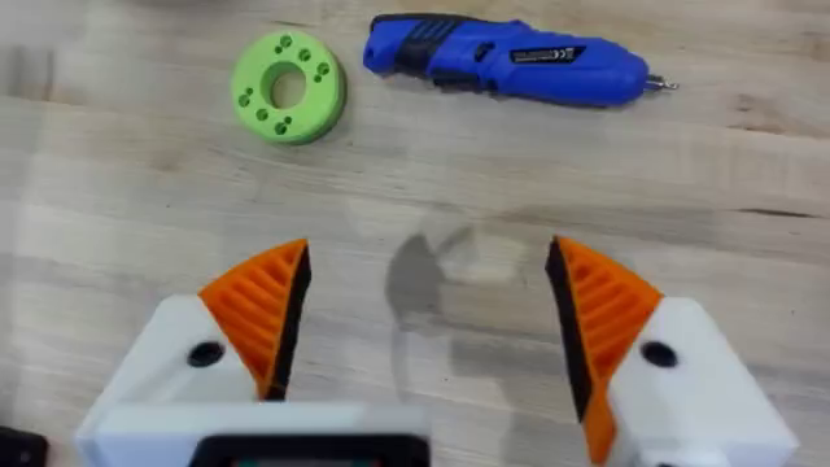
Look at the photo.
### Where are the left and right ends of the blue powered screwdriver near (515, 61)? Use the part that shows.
(365, 36) and (676, 88)

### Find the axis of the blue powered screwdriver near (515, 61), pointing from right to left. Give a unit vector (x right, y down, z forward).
[-0.96, -0.22, 0.17]

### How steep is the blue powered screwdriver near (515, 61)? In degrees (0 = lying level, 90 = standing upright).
2°

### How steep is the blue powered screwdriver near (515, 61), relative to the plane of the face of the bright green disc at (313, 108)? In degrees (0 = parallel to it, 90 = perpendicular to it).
2°

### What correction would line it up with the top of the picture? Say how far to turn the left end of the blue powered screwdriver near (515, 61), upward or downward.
Turn it 10° downward

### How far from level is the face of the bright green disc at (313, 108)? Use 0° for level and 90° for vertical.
0°

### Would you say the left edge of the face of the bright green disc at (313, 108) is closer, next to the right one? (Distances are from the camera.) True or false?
False

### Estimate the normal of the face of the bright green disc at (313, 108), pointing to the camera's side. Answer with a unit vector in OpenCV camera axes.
[-0.14, -0.01, -0.99]

